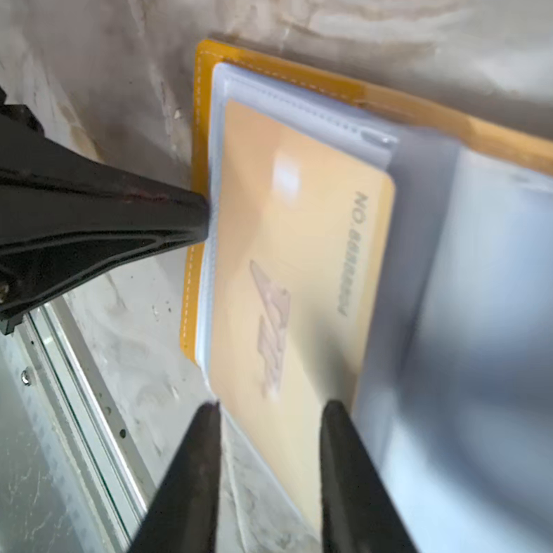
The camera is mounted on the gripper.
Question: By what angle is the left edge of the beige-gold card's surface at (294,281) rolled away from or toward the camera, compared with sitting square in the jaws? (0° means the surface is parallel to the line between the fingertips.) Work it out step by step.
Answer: Normal (right, down, forward): [-0.78, 0.26, -0.57]
Line between the fingertips: [1.00, -0.01, 0.02]
Result: 52° away

